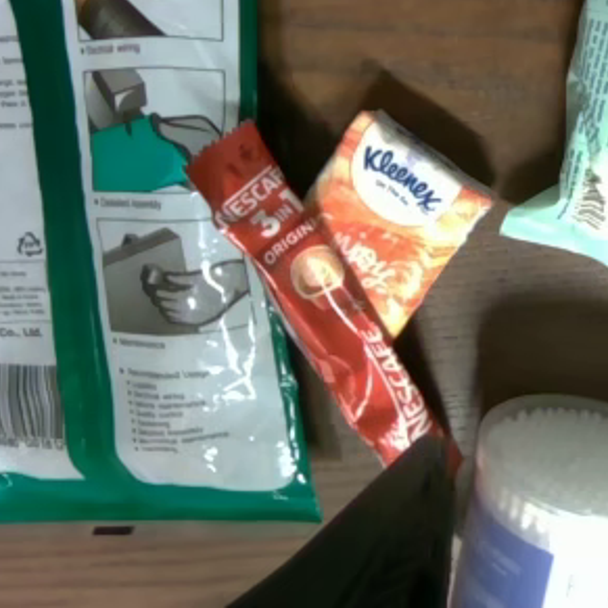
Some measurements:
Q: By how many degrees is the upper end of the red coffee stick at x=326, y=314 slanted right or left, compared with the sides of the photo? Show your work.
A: Ends: upper x=214, y=137; lower x=434, y=483
Result: 33 degrees left
